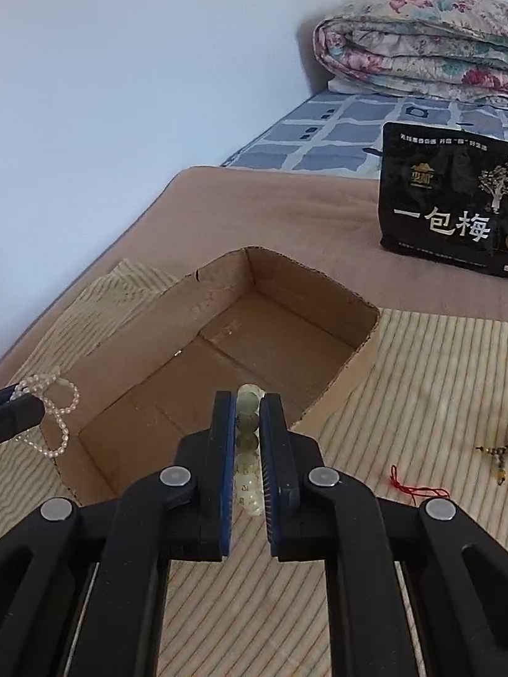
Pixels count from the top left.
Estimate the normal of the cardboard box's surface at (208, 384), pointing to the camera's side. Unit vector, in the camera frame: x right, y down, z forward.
(-0.17, -0.63, -0.76)
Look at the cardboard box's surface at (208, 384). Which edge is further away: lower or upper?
upper
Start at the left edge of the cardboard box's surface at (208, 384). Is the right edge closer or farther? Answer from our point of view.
closer
